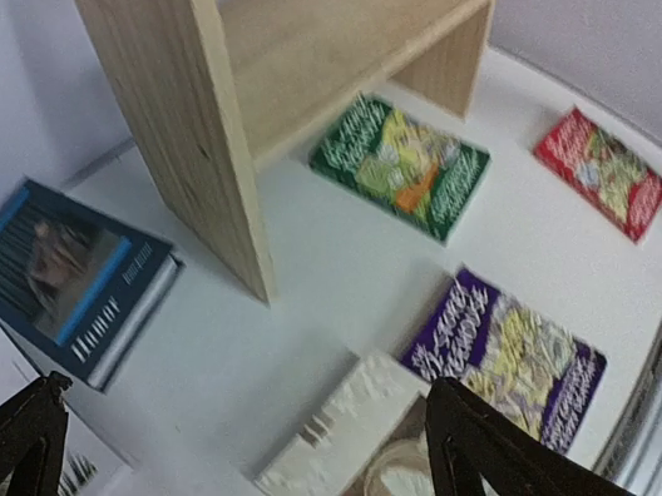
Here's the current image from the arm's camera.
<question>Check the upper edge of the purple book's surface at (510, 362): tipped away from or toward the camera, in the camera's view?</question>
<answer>Away.</answer>
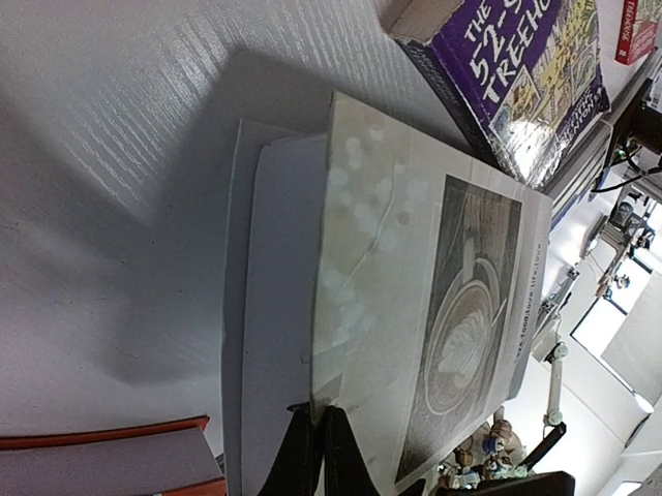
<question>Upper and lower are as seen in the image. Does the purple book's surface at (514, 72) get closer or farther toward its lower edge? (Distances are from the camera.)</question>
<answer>Farther.</answer>
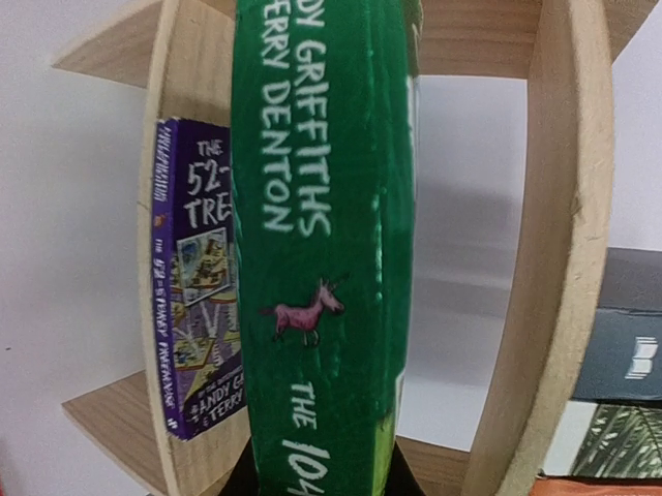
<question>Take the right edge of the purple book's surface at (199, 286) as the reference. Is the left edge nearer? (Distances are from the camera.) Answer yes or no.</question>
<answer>Yes.</answer>
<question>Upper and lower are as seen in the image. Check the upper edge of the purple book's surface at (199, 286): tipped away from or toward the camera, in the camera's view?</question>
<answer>Toward.</answer>
